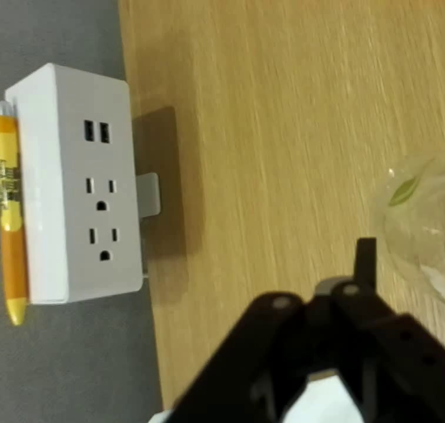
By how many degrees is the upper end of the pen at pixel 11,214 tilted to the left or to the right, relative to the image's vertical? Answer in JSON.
{"direction": "left", "degrees": 3}
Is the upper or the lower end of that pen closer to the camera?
lower
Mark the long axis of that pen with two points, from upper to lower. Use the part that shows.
6,101 and 16,325
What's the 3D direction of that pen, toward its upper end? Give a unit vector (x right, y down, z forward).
x=-0.08, y=-0.99, z=0.13
